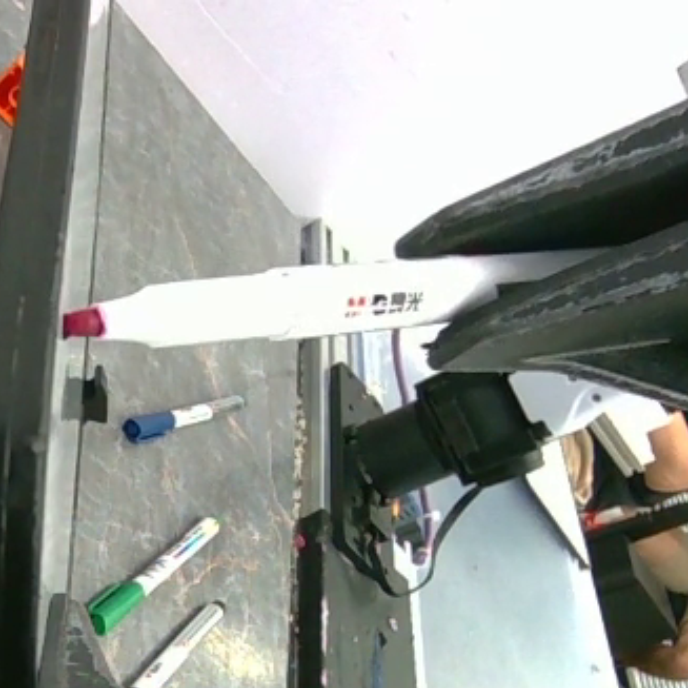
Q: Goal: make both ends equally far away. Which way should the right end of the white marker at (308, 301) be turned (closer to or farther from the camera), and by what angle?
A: turn it closer to the camera by 41°
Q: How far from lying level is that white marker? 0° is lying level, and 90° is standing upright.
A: 29°
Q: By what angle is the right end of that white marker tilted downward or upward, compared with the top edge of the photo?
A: up by 7°
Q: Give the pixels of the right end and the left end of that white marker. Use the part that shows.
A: (596, 266) and (63, 331)
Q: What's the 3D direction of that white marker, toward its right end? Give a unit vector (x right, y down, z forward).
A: x=0.76, y=-0.09, z=0.64
